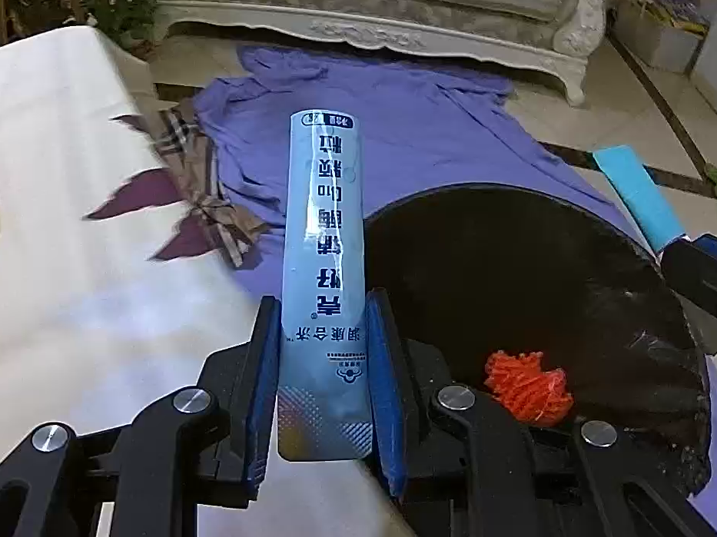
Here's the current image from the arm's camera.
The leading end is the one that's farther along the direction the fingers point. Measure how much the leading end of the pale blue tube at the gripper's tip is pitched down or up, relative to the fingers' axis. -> Up by 60°.
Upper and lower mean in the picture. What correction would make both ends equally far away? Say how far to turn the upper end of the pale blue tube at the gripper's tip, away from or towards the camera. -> Turn it towards the camera by 4°.
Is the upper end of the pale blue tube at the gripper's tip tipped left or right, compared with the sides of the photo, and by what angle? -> Right by 1°.
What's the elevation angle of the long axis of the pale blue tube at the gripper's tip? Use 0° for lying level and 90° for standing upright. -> 31°.
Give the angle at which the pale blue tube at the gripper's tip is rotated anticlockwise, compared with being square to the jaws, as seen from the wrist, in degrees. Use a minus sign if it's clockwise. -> -1
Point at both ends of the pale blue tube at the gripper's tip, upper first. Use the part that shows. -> 325,110 and 322,460
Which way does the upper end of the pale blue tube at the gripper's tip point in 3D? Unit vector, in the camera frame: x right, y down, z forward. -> [0.00, -0.99, 0.10]
